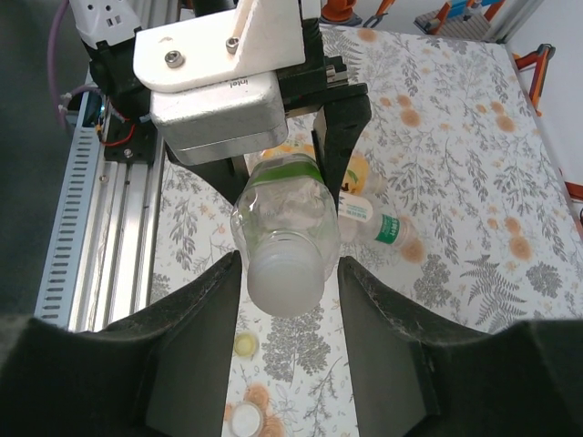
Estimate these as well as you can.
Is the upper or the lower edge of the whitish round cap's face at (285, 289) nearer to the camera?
the upper edge
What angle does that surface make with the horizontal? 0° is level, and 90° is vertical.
47°
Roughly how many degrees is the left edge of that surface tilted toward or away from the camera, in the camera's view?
0°
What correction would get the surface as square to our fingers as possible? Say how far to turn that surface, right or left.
turn it 1° left
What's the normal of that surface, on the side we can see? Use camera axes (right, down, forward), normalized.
[0.01, 0.38, -0.93]
